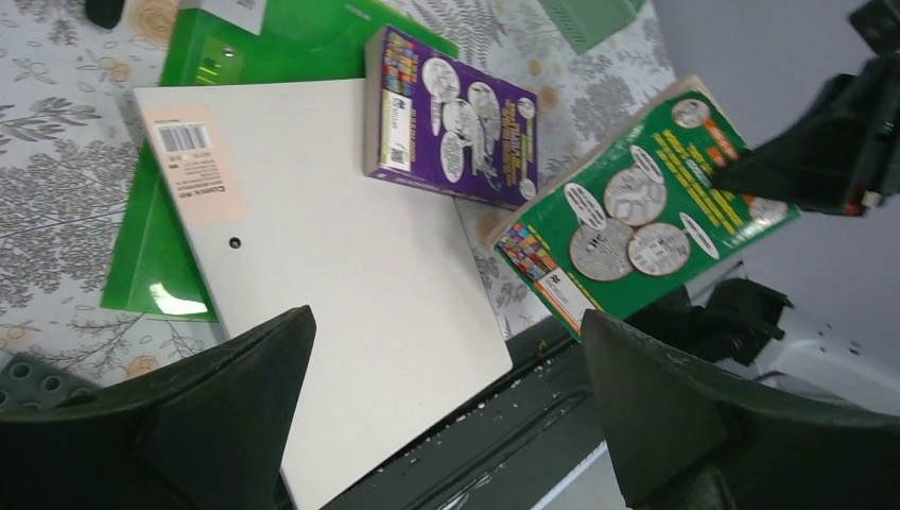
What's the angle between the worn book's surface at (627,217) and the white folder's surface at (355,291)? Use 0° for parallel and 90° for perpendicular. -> 63 deg
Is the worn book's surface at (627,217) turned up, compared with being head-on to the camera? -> no
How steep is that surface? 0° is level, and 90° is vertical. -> 58 deg
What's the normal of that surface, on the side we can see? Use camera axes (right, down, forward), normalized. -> [-0.26, 0.35, -0.90]
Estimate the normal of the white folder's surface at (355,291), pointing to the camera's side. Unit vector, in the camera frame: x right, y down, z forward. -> [0.64, -0.16, -0.75]
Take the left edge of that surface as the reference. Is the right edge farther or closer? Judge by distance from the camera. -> farther
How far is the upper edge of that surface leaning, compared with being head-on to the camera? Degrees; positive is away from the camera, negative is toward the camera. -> 6
